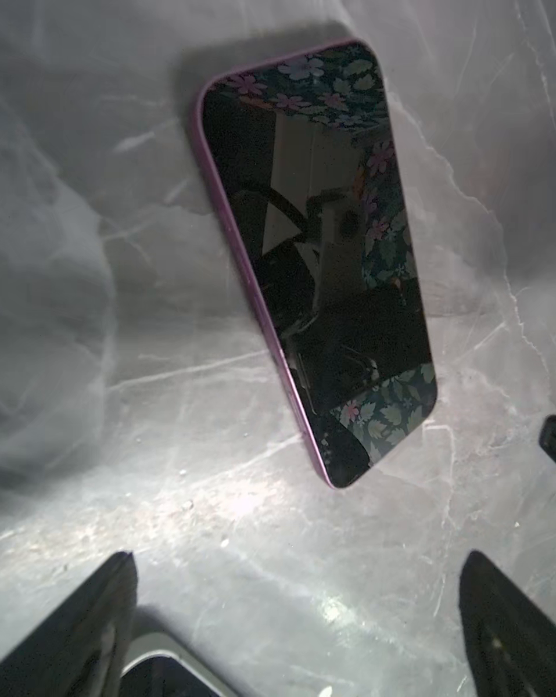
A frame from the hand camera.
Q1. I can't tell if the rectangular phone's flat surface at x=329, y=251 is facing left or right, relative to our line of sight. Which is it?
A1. right

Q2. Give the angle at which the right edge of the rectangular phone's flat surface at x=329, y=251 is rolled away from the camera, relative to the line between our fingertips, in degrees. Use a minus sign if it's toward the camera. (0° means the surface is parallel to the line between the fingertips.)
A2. 32

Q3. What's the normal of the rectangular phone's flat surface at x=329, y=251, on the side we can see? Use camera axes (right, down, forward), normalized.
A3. [0.48, 0.20, -0.85]

